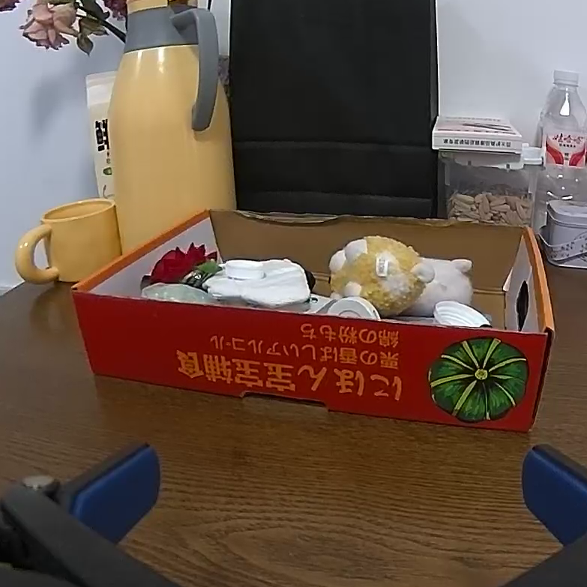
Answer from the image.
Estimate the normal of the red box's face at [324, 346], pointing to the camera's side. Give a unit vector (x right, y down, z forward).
x=-0.32, y=0.42, z=-0.85

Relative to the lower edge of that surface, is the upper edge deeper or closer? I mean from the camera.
closer

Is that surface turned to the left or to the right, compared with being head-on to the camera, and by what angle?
left by 18 degrees

